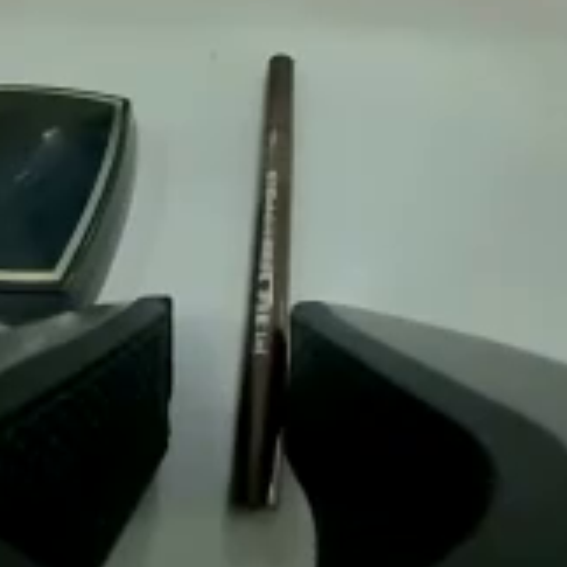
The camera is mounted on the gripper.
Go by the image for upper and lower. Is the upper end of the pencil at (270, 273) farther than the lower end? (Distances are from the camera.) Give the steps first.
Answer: Ends: upper (282, 57); lower (253, 510)
Axis, lower to upper (right, down, forward): [0.04, -0.89, 0.45]
Result: yes
